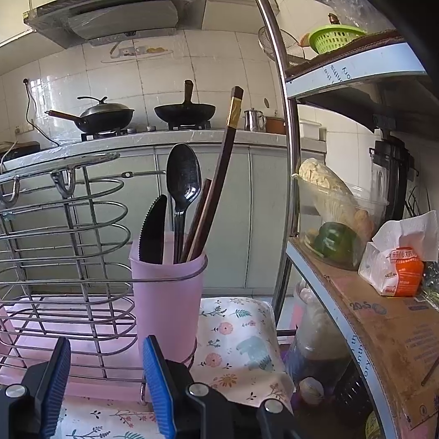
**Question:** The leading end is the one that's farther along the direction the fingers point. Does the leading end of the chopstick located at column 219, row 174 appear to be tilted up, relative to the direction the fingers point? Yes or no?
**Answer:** no

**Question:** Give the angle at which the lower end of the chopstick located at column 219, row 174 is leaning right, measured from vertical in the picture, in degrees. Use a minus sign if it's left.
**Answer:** -15

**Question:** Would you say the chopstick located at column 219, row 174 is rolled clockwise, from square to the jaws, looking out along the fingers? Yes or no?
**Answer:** yes

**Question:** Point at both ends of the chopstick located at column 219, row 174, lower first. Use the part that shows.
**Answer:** column 192, row 262 and column 239, row 86

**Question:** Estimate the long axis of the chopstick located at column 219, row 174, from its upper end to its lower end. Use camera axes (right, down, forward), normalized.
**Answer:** x=-0.33, y=0.92, z=0.20

